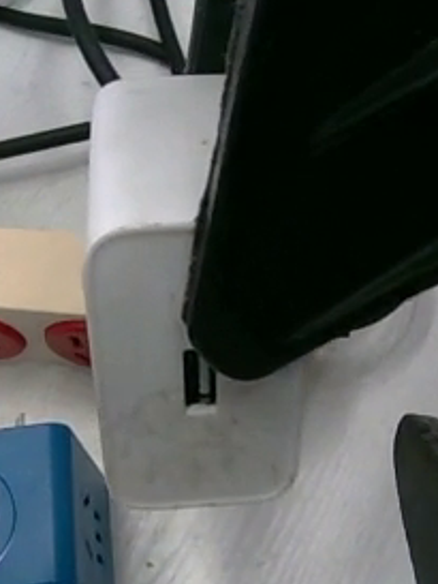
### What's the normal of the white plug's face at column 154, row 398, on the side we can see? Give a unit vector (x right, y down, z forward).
x=0.12, y=0.51, z=-0.85

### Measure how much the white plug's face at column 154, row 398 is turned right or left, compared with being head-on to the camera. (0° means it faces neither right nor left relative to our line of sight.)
4 degrees right

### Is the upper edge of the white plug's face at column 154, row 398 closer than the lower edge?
yes

